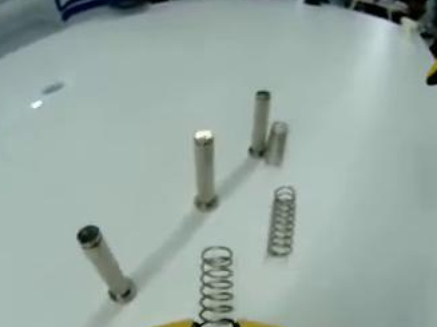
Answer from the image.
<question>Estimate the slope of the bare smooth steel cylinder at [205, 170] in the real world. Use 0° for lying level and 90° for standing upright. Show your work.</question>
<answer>Ends: lower [207, 210]; upper [202, 131]
Axis, upper to lower (right, down, forward): x=0.01, y=0.77, z=0.64
Up: x=0.00, y=-0.77, z=-0.63
Result: 89 degrees</answer>
